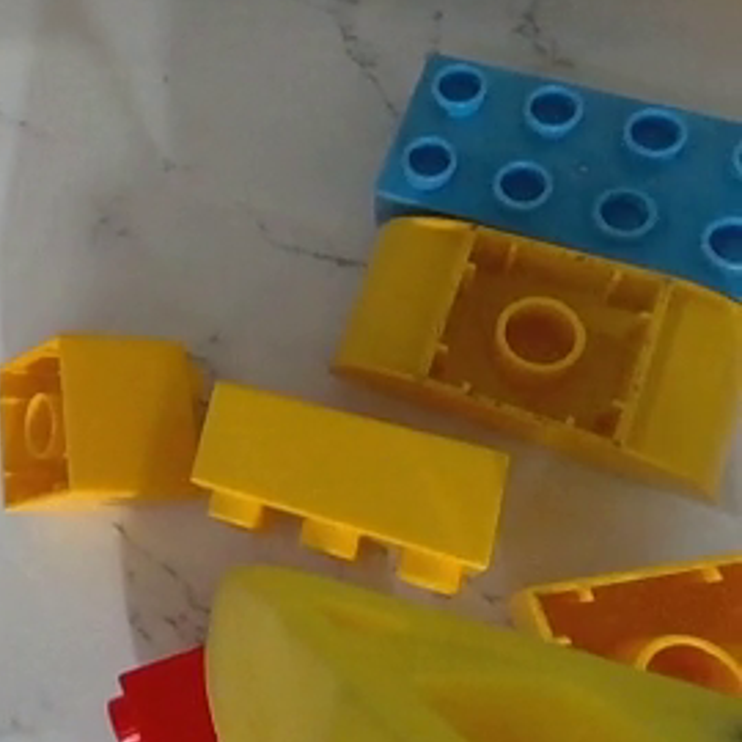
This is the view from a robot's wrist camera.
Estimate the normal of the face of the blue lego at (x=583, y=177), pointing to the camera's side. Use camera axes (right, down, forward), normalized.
x=-0.02, y=-0.26, z=-0.96

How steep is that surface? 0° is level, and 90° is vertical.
4 degrees

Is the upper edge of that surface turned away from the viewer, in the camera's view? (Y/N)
Y

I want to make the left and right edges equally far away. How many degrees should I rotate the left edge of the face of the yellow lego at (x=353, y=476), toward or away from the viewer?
turn it 1 degree toward the viewer

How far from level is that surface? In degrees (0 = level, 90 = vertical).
1 degree

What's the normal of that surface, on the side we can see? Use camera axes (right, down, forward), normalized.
x=-0.01, y=-0.19, z=-0.98

